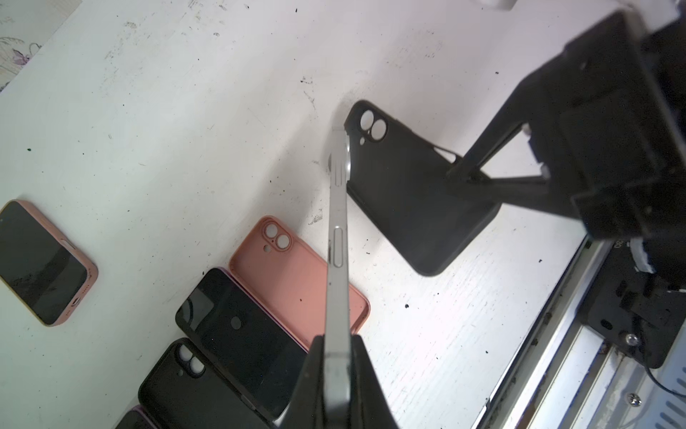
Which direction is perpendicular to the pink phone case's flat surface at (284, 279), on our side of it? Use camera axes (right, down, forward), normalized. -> x=-0.07, y=-0.16, z=-0.99
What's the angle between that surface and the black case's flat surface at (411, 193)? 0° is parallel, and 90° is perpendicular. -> 26°
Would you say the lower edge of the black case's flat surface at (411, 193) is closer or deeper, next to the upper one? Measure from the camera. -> closer
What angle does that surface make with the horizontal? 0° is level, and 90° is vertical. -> 26°
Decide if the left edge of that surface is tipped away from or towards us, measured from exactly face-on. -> away
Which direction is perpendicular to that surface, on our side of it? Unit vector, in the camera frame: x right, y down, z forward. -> x=-0.49, y=-0.10, z=-0.87
